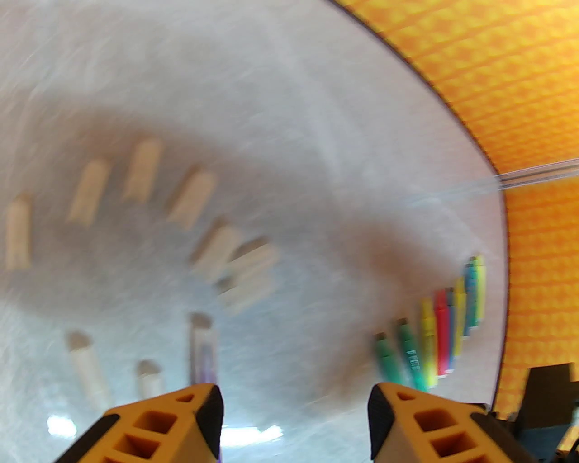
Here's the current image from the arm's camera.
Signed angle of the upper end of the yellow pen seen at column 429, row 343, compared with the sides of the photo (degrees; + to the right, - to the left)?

-2

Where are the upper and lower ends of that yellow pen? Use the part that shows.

column 426, row 297 and column 430, row 388

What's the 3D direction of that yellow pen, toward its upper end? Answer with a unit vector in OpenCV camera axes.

(-0.15, -0.98, 0.09)

